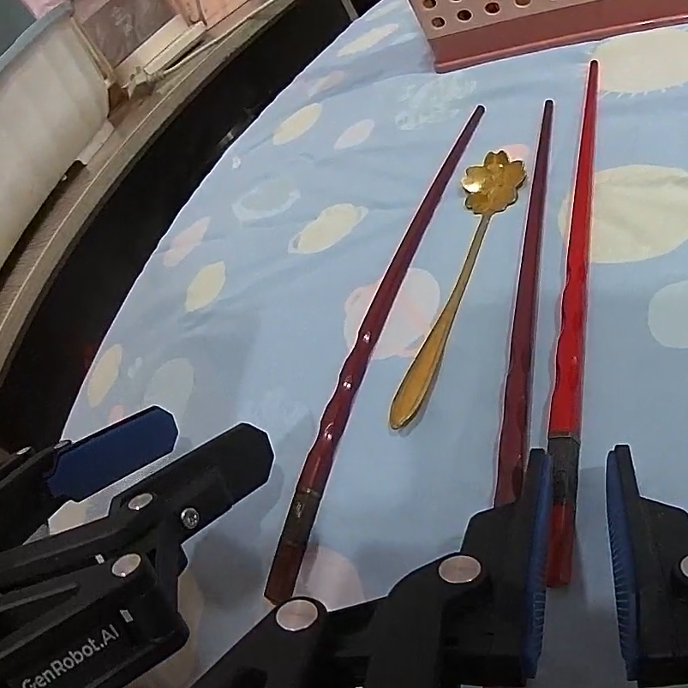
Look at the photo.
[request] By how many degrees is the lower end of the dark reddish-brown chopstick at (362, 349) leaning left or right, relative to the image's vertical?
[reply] left by 23°
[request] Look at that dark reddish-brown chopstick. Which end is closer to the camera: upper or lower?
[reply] the lower end
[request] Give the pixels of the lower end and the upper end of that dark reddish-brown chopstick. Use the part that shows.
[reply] (276, 603) and (482, 106)
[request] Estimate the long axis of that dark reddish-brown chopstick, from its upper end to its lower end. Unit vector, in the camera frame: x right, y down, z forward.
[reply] x=-0.38, y=0.84, z=-0.39
